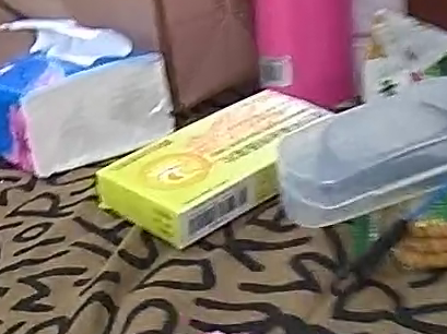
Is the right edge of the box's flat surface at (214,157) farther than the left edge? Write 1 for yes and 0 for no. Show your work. Normal (right, down, forward): (-0.09, -0.87, -0.49)
Result: 0
